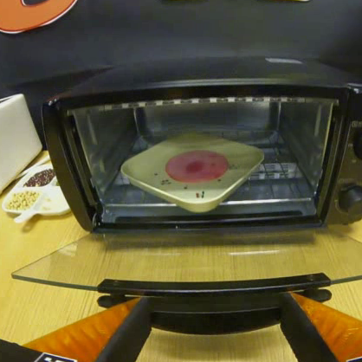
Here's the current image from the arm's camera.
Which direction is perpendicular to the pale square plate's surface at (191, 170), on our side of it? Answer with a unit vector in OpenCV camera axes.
x=-0.10, y=-0.81, z=-0.58

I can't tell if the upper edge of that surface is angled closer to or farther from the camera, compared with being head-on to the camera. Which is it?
farther

